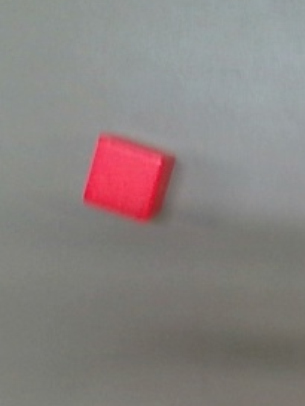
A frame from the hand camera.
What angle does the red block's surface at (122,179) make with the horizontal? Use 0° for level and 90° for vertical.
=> 3°.
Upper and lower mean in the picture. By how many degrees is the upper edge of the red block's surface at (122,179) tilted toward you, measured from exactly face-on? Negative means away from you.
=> 2
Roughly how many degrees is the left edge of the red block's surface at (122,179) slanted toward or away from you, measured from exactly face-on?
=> 15° away from me.
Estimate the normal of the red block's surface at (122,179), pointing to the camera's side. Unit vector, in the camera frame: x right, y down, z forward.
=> (-0.21, 0.07, -0.98)
